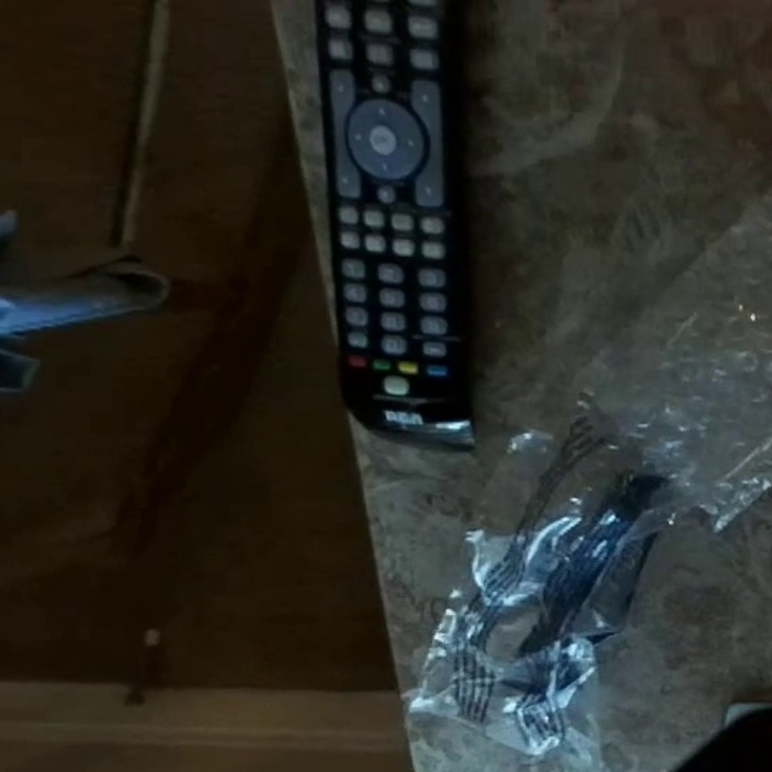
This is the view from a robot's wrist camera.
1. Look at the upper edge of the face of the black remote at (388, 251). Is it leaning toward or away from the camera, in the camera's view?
Toward.
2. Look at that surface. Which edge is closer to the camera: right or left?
Right.
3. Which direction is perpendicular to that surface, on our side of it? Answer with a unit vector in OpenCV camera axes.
x=-0.48, y=0.27, z=-0.84
